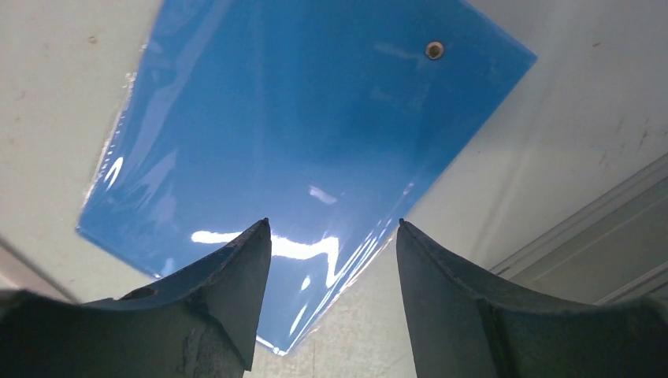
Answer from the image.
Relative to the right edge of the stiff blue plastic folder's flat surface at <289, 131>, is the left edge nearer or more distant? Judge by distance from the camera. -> more distant
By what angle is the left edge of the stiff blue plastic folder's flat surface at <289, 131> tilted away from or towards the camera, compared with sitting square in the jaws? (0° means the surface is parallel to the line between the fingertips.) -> 5° away
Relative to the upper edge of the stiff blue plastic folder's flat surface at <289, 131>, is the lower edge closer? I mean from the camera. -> nope
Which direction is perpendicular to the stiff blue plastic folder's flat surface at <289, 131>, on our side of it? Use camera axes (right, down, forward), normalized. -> [-0.09, 0.31, -0.94]
